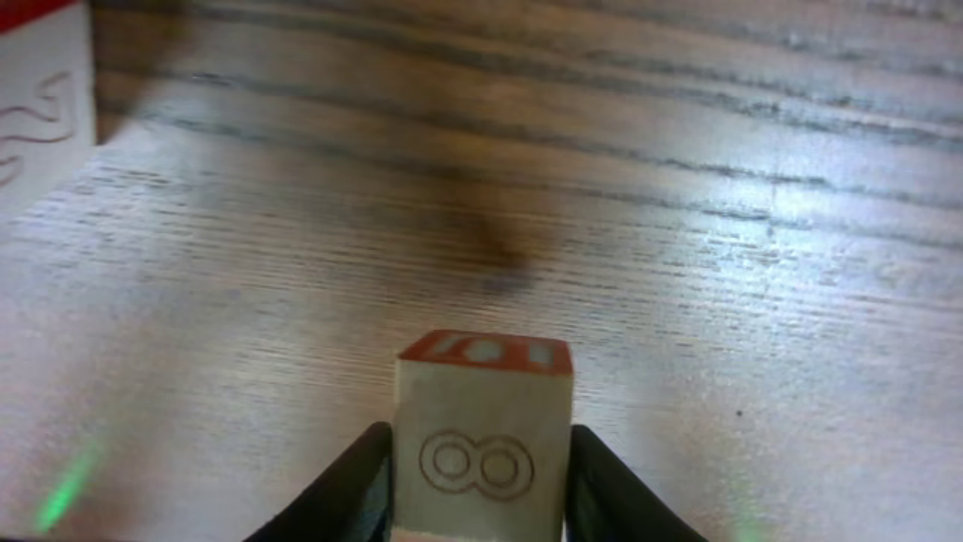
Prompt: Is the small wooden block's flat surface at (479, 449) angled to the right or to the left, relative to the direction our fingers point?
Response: to the left

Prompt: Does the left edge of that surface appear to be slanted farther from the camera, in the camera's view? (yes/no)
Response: yes

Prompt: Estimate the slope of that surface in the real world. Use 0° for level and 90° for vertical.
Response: 42°

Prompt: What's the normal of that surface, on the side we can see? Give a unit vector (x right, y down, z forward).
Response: (-0.14, 0.04, -0.99)

